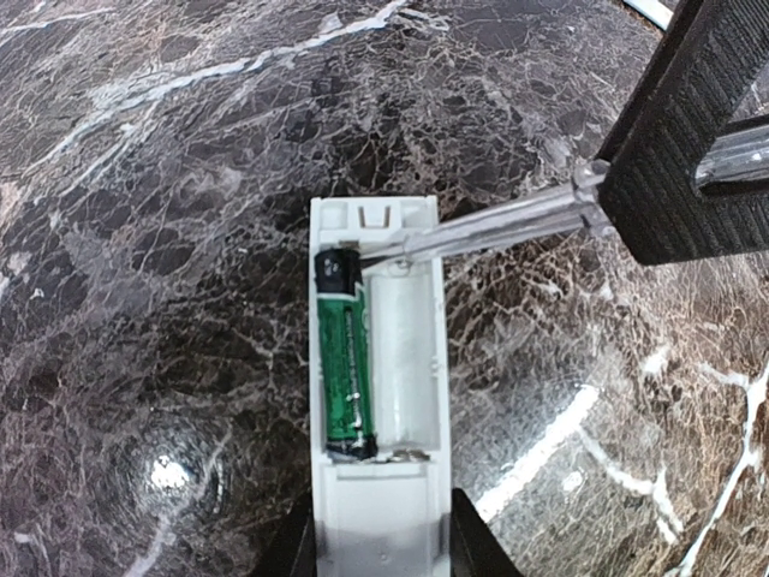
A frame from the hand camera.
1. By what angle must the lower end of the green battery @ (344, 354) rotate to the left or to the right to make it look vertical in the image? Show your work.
Ends: lower (352, 460); upper (337, 248)
Result: turn it 4° left
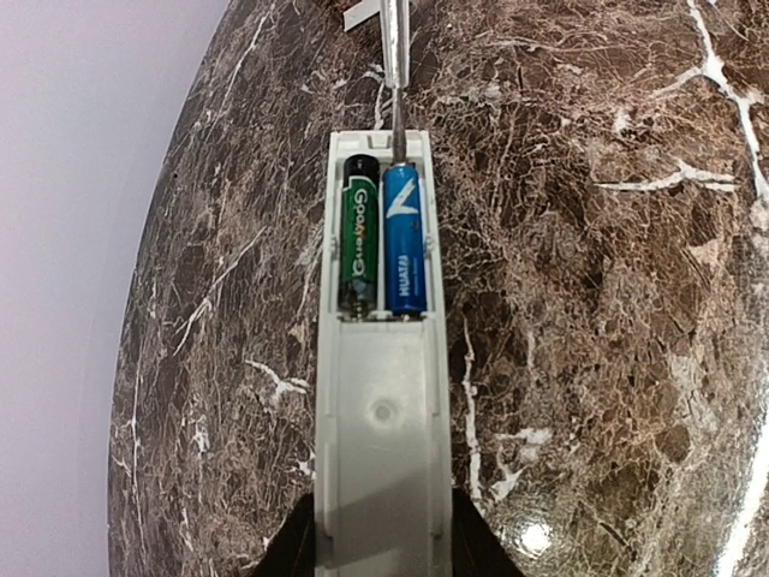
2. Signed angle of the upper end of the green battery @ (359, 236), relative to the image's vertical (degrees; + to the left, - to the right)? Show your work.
Ends: upper (361, 155); lower (357, 316)
Result: -1
